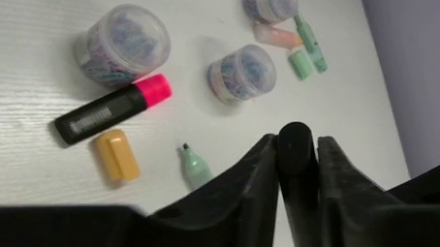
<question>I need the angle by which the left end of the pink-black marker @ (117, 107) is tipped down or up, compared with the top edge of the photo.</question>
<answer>Down by 26 degrees</answer>
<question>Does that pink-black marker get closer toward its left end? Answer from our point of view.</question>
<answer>Yes</answer>
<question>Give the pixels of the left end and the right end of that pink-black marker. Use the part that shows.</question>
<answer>(60, 134) and (168, 83)</answer>
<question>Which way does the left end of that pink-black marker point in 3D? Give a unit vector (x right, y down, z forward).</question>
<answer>x=-0.64, y=0.44, z=-0.62</answer>
